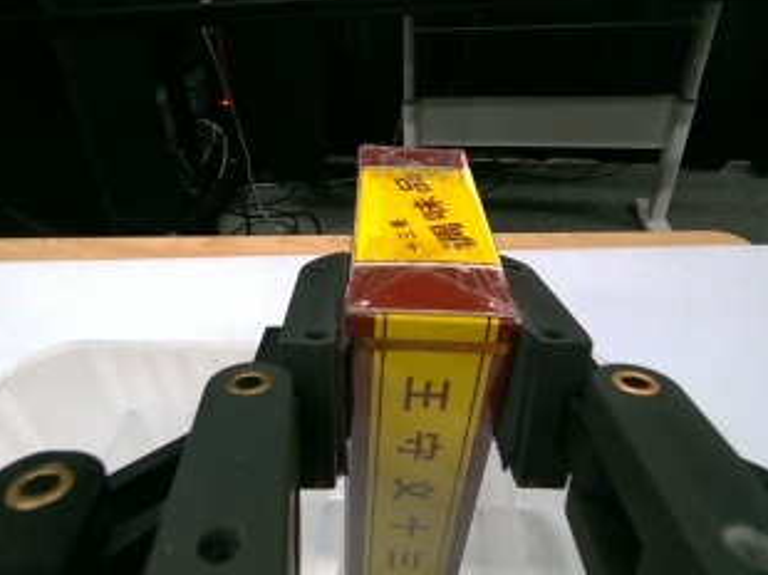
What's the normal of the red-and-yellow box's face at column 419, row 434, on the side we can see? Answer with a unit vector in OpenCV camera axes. x=0.01, y=0.53, z=-0.84
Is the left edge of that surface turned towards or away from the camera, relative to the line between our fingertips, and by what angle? away by 1°
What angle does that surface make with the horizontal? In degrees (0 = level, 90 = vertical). 86°
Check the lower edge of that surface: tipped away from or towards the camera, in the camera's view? away
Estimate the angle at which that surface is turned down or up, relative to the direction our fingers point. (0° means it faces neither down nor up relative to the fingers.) down by 13°
